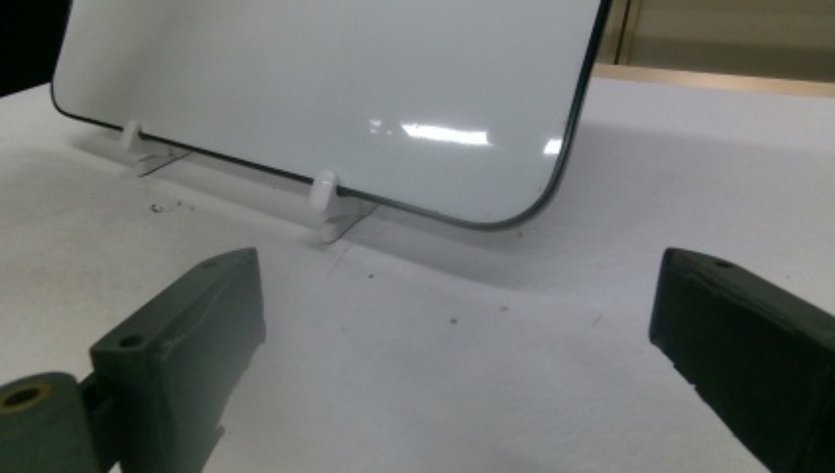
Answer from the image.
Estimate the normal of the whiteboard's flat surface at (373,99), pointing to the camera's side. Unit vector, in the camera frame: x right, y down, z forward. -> [-0.42, -0.05, -0.91]
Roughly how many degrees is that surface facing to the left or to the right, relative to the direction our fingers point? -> to the left by 27 degrees
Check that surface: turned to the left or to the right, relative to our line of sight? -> to the left
